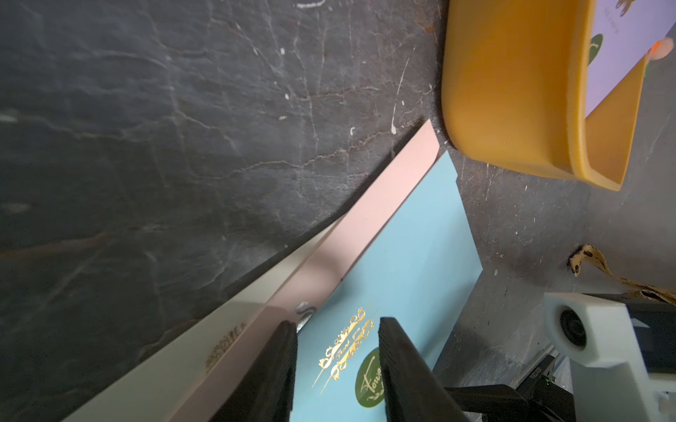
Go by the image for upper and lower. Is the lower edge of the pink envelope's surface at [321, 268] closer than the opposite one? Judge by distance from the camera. No
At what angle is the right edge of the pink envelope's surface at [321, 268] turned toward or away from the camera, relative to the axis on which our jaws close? 35 degrees away
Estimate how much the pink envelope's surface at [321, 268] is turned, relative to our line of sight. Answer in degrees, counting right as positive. 34
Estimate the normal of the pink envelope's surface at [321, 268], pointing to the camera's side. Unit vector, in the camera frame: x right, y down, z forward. x=0.58, y=0.14, z=-0.80
